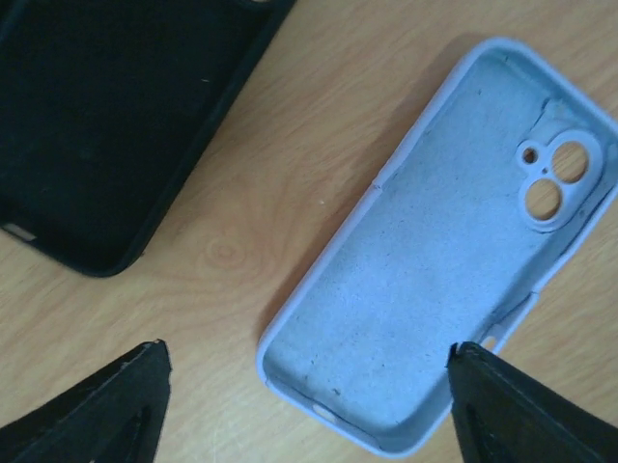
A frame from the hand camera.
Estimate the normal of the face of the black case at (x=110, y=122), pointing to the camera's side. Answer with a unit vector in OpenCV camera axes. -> [0.11, 0.11, -0.99]
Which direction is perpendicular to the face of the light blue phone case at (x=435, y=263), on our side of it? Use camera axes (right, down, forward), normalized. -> [0.08, 0.13, -0.99]
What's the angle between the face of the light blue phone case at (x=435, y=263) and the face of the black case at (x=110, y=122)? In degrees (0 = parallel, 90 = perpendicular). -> 2°
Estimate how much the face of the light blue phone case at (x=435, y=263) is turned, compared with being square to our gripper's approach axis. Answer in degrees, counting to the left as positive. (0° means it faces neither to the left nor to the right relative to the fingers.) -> -5
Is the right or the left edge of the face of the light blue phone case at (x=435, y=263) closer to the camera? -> Left
